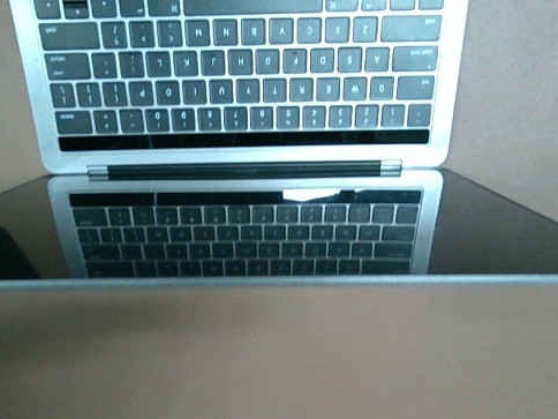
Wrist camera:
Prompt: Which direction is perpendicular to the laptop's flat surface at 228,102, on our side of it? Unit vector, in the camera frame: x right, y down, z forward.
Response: [0.05, 0.24, -0.97]

